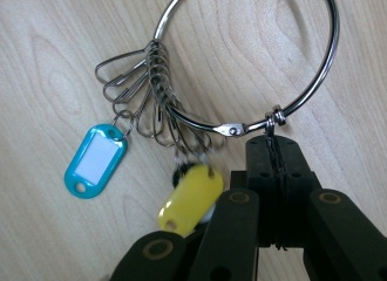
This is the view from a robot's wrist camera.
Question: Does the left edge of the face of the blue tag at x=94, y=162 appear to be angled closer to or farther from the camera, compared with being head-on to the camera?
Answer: farther

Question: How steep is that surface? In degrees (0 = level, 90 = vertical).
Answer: 3 deg

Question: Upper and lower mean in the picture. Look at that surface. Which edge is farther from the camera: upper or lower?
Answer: lower

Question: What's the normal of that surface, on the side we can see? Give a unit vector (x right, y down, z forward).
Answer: (-0.19, 0.22, -0.96)

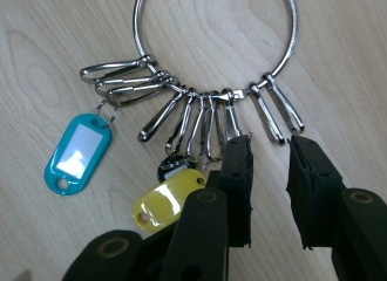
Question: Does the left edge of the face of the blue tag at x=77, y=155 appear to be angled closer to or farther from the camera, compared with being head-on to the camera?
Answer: farther

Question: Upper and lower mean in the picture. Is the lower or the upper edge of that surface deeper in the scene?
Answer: lower

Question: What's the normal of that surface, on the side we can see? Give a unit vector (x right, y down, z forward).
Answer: (-0.10, 0.11, -0.99)

